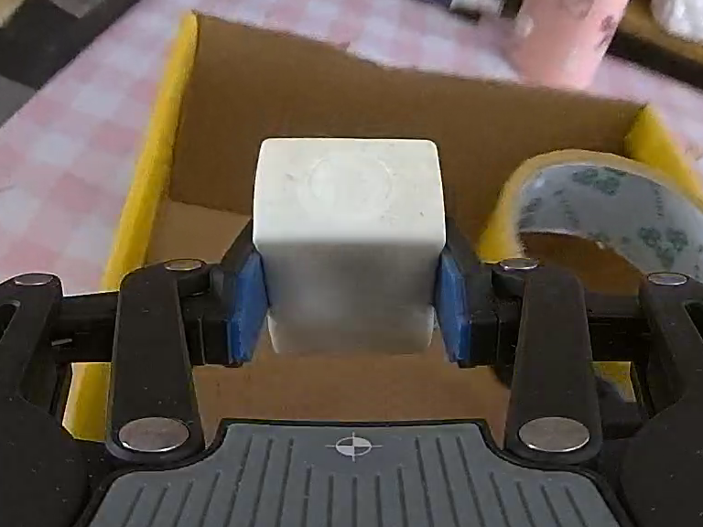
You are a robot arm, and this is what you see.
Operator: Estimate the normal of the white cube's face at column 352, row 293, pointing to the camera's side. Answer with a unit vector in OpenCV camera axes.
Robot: x=-0.02, y=0.73, z=-0.68
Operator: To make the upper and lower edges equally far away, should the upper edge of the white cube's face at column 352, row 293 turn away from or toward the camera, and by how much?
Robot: turn it away from the camera by 50 deg
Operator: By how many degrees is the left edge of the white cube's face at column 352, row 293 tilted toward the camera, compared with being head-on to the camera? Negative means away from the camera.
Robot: -1
